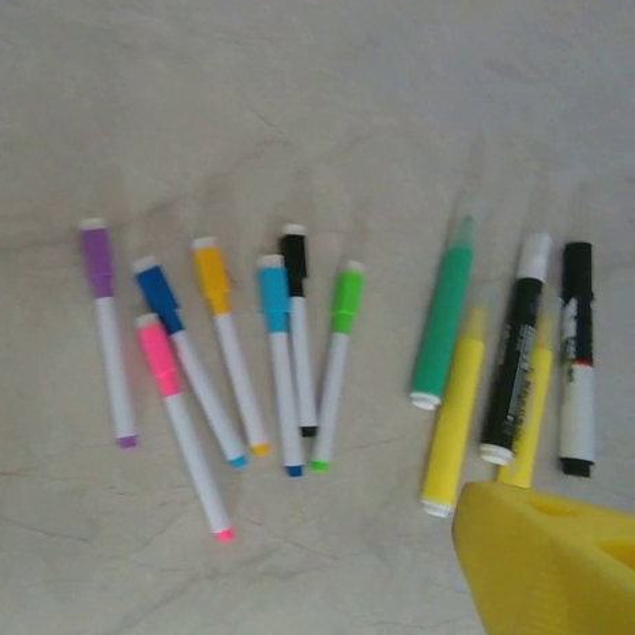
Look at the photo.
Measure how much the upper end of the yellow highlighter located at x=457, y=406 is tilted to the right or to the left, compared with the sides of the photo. to the right by 12 degrees
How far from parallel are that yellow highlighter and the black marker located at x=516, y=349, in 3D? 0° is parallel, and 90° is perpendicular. 1 degree
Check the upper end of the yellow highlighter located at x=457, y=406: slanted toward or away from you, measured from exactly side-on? away from me
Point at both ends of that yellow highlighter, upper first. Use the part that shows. x=480, y=298 and x=434, y=515
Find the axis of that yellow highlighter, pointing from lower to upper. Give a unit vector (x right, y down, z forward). [0.27, -0.90, 0.35]
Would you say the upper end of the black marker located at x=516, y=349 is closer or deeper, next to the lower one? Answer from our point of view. deeper
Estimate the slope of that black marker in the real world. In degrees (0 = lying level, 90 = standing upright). 0 degrees
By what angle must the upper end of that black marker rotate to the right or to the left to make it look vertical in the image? turn it to the left by 11 degrees
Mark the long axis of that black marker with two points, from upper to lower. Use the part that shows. x=537, y=233 and x=494, y=464
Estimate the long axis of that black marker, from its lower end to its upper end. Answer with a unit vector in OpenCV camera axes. [0.28, -0.89, 0.36]
